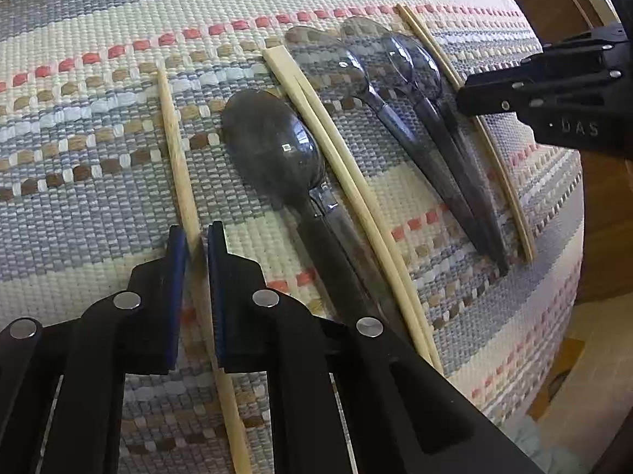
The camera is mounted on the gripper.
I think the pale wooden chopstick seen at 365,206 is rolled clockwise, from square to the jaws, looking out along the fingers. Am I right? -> No
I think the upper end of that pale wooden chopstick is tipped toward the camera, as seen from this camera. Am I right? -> Yes
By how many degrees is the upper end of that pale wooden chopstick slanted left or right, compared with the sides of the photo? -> 26 degrees left
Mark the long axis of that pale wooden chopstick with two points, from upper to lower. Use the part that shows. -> 270,46 and 434,376
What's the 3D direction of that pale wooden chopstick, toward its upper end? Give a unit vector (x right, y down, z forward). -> [-0.46, -0.88, -0.12]
